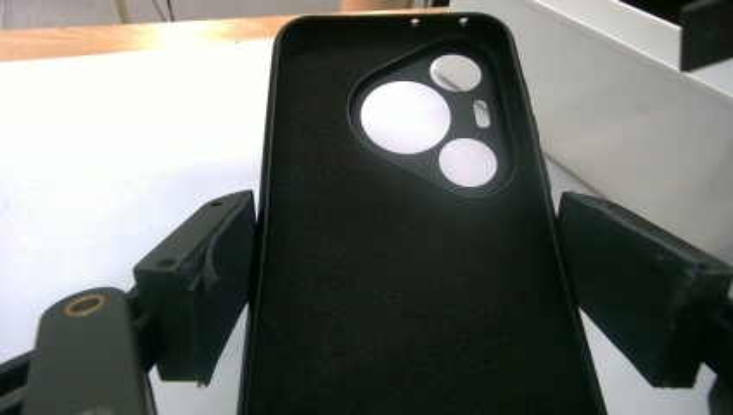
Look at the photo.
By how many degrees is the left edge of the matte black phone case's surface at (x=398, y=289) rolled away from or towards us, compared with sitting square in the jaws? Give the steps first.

Normal (right, down, forward): (0.02, -0.43, -0.90)
Line between the fingertips: (1.00, 0.00, 0.00)
Result: Towards us by 1 degree

